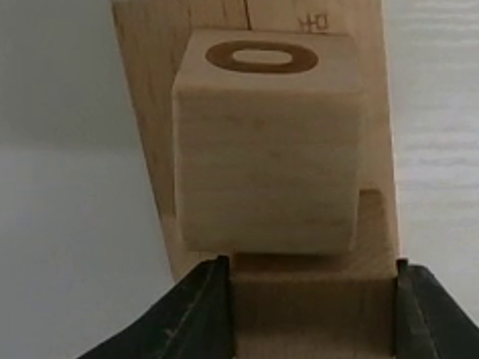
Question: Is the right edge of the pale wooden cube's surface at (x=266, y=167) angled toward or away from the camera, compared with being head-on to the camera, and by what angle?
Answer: 3° toward.

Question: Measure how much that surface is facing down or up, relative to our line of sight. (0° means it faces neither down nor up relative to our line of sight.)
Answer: 28° down.

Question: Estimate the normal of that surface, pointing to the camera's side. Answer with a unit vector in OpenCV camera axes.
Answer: x=-0.07, y=0.48, z=-0.87

